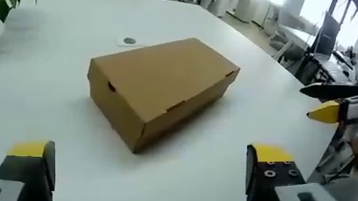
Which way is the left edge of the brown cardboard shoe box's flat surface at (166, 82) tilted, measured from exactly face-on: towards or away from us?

towards

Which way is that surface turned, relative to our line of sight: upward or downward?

up

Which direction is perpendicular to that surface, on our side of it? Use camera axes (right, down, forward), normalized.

(0.30, -0.69, -0.65)

